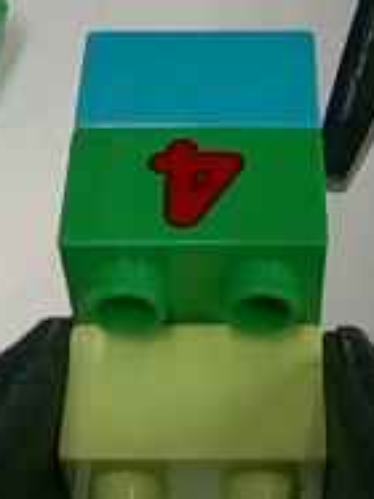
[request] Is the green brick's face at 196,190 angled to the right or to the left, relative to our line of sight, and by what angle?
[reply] 3 degrees left
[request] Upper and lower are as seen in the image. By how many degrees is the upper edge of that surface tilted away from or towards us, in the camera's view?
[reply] 38 degrees away
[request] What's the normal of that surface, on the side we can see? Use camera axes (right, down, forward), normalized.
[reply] (-0.06, -0.57, -0.82)
